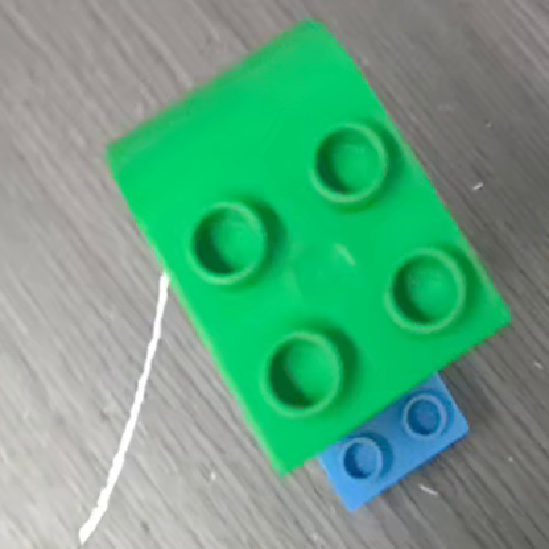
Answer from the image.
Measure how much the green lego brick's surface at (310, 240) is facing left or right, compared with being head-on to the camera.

left by 2 degrees

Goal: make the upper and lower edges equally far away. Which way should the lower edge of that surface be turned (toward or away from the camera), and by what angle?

turn it away from the camera by 12 degrees

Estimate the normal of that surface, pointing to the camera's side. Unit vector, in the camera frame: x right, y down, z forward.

(-0.08, -0.17, -0.98)

